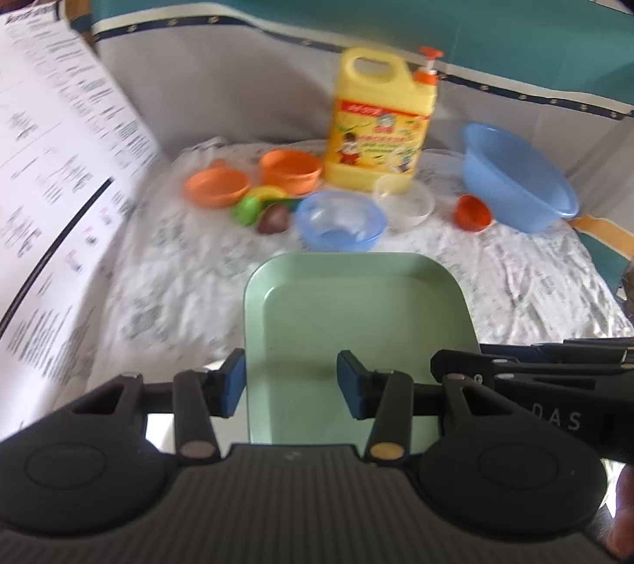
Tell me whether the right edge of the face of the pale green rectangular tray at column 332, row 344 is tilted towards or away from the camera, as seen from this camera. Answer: Away.
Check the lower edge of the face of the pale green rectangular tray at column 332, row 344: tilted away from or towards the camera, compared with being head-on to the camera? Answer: Towards.
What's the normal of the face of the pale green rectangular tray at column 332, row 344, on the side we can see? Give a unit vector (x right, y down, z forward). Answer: [0.15, -0.49, -0.86]
